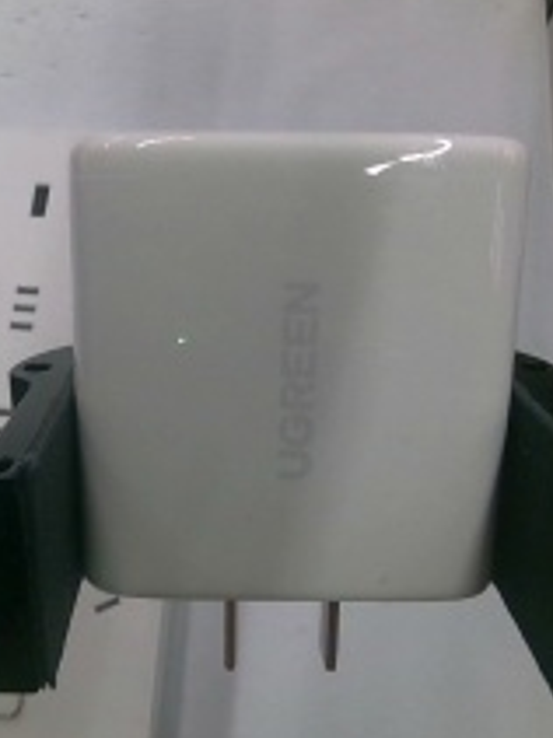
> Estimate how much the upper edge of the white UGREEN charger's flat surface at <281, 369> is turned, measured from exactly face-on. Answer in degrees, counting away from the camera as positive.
-11
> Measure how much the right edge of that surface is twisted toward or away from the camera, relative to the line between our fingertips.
Toward the camera by 1°.
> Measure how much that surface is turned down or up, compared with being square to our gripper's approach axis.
Up by 5°.
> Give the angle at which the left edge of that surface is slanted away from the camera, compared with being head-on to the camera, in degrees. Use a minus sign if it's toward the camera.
-4
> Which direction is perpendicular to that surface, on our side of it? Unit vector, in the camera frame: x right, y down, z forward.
(0.07, 0.19, -0.98)
